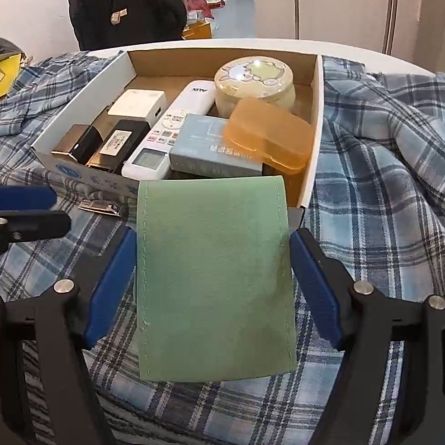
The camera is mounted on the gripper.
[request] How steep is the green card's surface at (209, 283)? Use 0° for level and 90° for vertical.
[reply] 18°
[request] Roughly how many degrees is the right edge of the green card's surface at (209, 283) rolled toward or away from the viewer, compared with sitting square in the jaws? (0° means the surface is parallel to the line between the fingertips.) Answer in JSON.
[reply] {"direction": "toward", "degrees": 1}
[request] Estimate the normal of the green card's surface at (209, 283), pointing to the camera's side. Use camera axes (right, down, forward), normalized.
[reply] x=0.02, y=-0.22, z=-0.97
